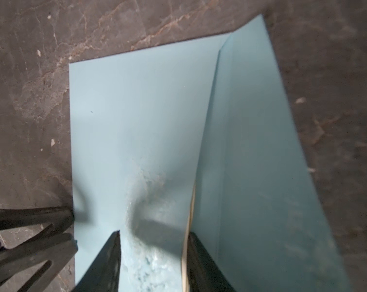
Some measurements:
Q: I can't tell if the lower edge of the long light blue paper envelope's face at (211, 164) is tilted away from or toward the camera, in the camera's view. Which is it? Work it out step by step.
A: Normal (right, down, forward): (-0.23, 0.09, -0.97)
Result: Away from the camera
